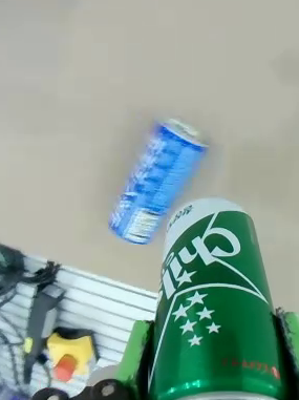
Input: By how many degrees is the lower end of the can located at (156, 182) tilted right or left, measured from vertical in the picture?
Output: Left by 29°
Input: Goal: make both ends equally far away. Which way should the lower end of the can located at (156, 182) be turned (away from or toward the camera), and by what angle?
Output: Turn it toward the camera by 19°
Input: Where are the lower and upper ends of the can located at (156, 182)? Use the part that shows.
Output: (124, 239) and (188, 126)
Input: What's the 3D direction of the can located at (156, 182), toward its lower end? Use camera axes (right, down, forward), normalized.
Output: x=-0.46, y=0.81, z=0.36
